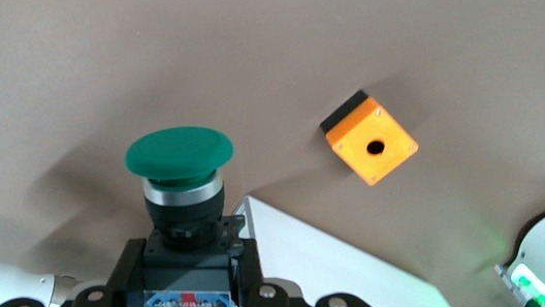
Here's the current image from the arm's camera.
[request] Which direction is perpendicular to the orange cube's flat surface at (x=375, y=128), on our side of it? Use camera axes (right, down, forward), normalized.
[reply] x=0.13, y=0.47, z=-0.87
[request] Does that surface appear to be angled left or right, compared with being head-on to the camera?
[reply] right
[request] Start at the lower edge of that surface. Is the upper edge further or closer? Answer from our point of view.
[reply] closer
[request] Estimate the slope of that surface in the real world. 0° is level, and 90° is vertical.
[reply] 0 degrees
